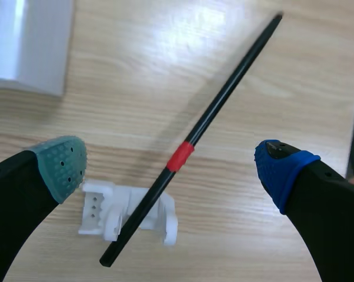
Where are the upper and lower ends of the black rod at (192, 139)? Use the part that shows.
(281, 12) and (103, 265)

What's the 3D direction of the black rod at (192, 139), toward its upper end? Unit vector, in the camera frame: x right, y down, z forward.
(0.58, -0.80, 0.15)

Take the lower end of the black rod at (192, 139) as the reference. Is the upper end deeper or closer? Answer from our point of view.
deeper

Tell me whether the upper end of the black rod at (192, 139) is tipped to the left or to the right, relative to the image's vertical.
right

